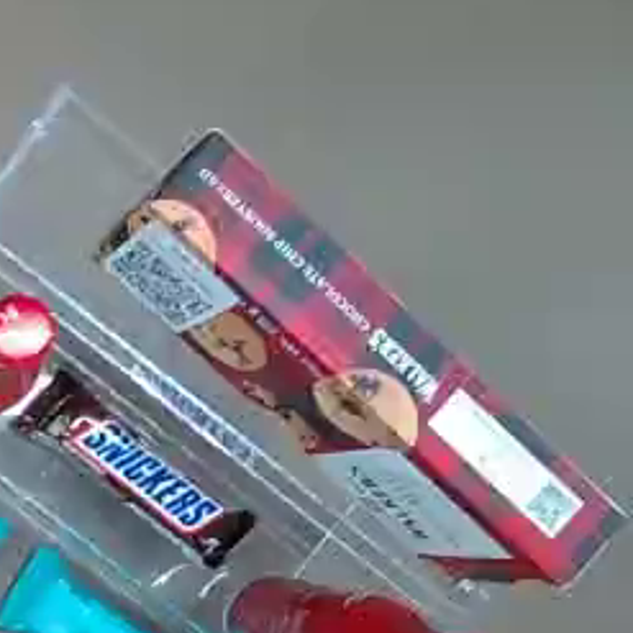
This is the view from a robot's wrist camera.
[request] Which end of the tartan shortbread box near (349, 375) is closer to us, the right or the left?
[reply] left
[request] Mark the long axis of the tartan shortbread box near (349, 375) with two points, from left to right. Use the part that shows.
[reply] (149, 190) and (570, 580)
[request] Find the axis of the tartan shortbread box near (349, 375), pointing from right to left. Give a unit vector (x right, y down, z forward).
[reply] [-0.69, -0.69, -0.20]
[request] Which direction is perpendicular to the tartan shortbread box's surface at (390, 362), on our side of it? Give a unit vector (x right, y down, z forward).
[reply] [0.43, -0.16, -0.89]
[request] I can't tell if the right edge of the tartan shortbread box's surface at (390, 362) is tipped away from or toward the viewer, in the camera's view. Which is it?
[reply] away
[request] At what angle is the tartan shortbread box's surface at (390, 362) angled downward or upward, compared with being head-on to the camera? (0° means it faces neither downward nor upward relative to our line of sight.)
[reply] 7° up
